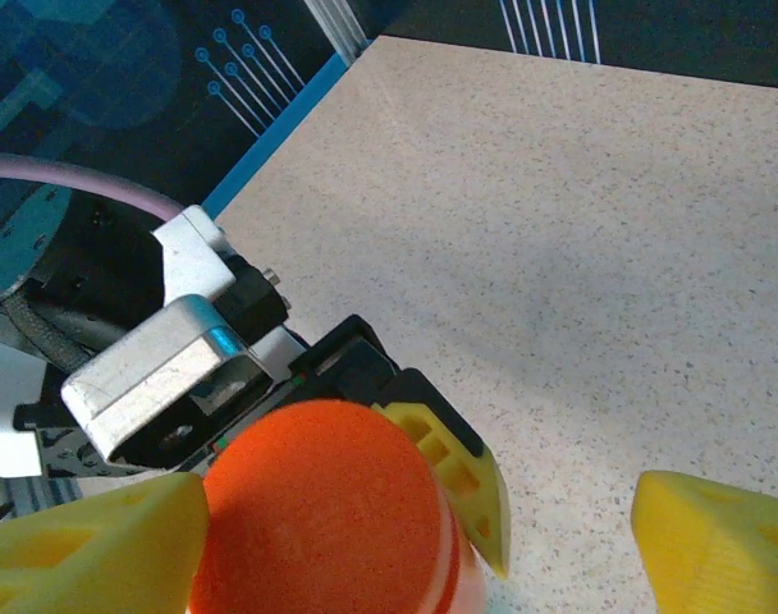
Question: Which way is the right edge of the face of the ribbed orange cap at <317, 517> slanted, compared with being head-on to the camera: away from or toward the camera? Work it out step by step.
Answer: Normal (right, down, forward): [-0.18, -0.55, -0.82]
Result: toward

